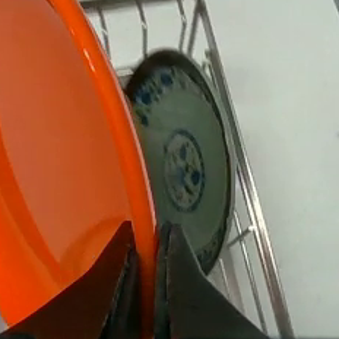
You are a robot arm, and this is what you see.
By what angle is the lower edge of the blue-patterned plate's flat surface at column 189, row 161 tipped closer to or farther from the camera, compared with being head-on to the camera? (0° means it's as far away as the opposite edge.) Farther from the camera by 6 degrees
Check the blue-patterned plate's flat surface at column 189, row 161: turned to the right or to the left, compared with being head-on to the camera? To the left
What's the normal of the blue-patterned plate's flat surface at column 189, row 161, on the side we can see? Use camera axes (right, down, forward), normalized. x=-0.87, y=0.06, z=-0.49
